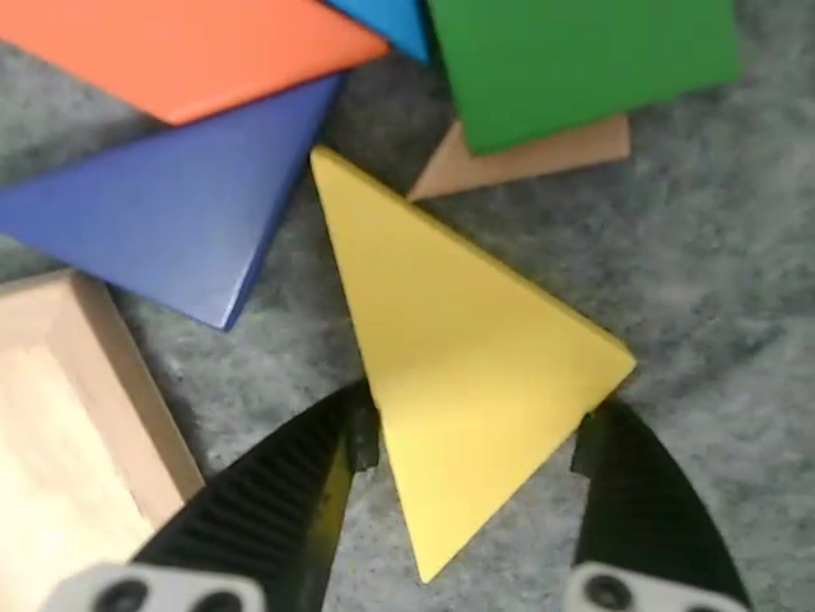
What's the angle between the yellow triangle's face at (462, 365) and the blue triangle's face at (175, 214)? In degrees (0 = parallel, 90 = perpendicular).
4 degrees
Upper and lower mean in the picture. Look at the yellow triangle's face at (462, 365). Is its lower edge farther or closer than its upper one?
farther
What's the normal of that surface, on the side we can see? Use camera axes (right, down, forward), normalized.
[-0.03, 0.42, -0.91]
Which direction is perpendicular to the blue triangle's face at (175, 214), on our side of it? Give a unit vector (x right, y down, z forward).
[-0.04, 0.36, -0.93]
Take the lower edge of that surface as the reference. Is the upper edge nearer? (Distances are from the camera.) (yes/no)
yes
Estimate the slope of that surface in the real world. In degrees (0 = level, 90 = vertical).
3 degrees
